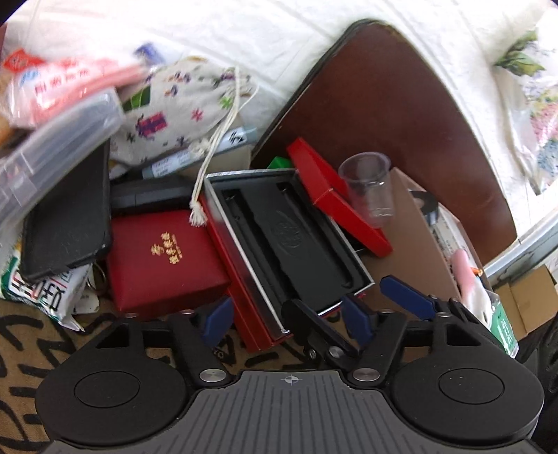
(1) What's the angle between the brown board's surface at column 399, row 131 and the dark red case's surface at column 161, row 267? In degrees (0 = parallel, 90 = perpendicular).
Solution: 88 deg
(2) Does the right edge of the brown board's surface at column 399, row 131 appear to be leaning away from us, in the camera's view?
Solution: yep
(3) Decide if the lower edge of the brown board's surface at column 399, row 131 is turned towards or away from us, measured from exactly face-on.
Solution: away from us
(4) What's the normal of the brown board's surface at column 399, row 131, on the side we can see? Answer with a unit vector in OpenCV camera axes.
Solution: x=0.14, y=0.75, z=-0.64
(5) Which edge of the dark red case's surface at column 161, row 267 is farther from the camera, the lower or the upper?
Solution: the upper edge
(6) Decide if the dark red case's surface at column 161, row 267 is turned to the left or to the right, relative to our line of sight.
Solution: to the right
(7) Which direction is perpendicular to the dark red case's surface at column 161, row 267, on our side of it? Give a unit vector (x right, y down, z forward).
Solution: x=0.51, y=-0.59, z=-0.63
